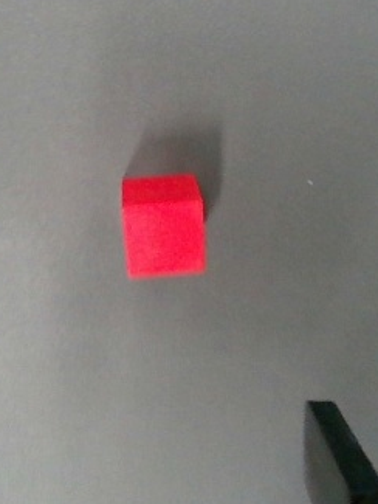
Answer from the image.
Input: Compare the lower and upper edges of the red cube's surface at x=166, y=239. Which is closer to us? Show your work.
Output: Normal (right, down, forward): (0.06, 0.44, -0.90)
Result: The upper edge.
